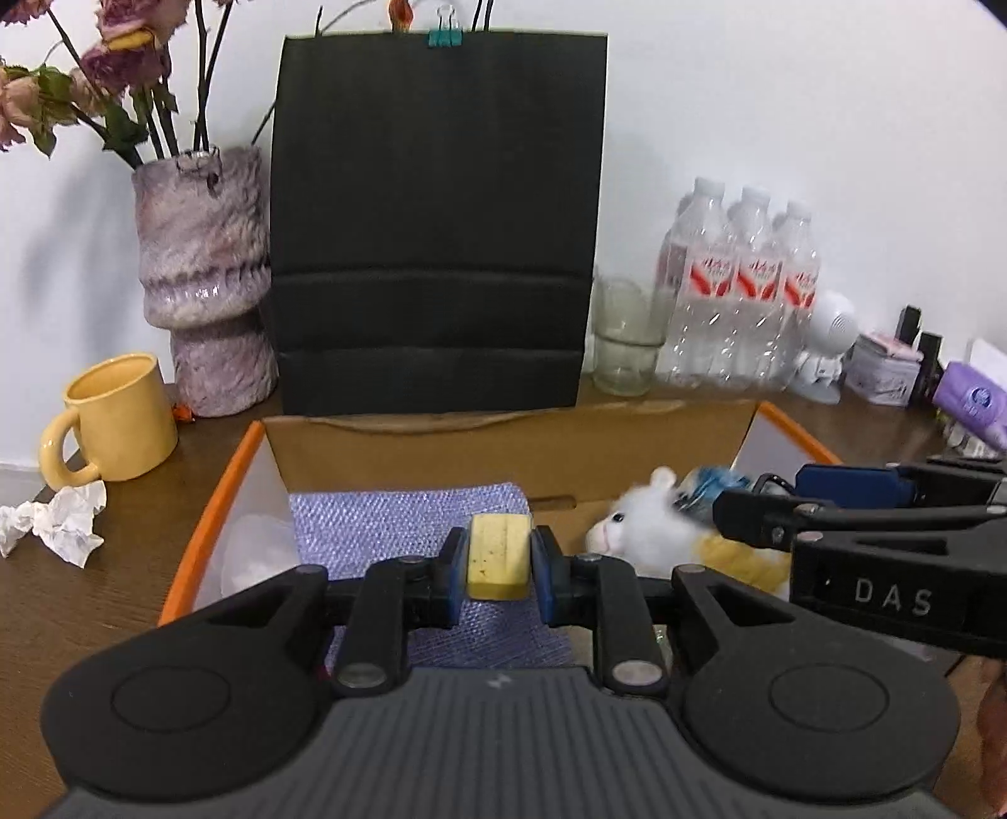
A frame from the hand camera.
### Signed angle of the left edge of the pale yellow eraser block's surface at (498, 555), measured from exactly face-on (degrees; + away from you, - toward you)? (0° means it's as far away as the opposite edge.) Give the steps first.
Normal (right, down, forward): [0.00, -0.79, -0.61]
Result: 0

